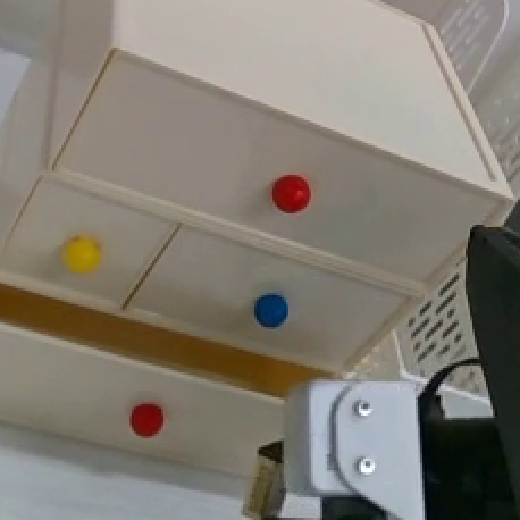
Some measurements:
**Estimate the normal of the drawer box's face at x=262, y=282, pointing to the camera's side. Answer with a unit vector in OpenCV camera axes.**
x=0.11, y=0.72, z=-0.68

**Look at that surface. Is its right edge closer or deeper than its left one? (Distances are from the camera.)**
deeper

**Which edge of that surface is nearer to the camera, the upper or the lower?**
the upper edge

